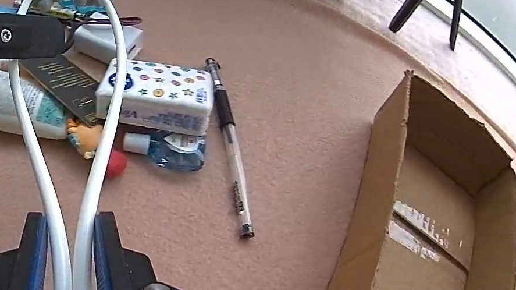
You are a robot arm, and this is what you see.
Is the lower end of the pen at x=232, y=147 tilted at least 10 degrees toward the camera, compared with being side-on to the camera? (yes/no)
Yes

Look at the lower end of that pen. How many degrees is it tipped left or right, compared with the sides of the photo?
Right by 11 degrees

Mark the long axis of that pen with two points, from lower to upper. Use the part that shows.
x=247, y=238 and x=210, y=57

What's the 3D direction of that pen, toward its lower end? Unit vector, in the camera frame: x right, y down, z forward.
x=0.22, y=0.87, z=-0.43

